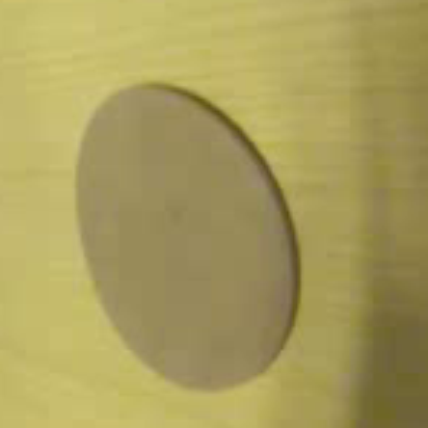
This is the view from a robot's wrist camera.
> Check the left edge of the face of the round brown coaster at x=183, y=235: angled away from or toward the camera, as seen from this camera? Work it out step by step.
Normal (right, down, forward): (-0.76, 0.24, -0.60)
Result: away from the camera
